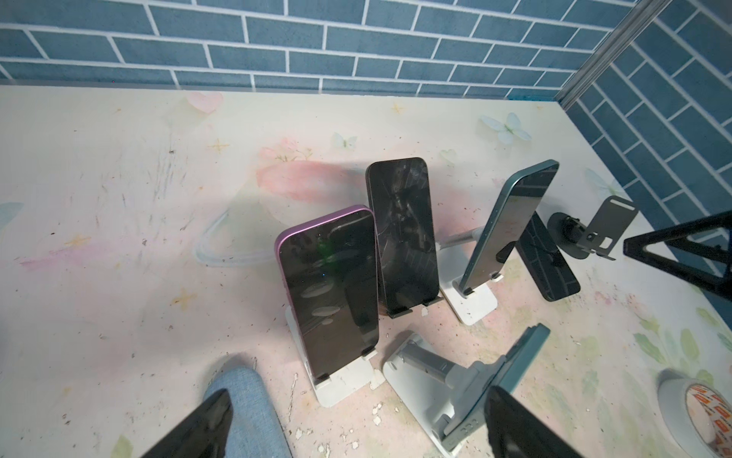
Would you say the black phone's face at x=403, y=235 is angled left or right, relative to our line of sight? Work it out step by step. Normal (right, down, forward): [0.38, 0.04, -0.92]
Result: Right.
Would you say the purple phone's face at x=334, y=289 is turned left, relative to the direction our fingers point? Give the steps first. Normal (right, down, forward): [0.52, 0.42, -0.74]
Fingers: [-0.05, -0.38, 0.92]
Result: No.
